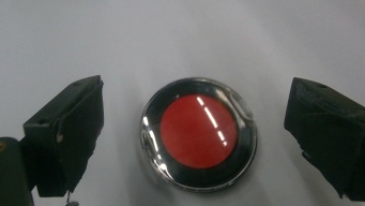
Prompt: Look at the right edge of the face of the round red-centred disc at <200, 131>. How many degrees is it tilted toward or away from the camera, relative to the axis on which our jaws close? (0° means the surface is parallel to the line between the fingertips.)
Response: Toward by 2 degrees.

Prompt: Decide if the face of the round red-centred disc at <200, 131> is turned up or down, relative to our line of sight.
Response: Up.

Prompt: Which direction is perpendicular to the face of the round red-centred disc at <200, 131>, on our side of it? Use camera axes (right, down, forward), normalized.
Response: (0.01, -0.42, -0.91)

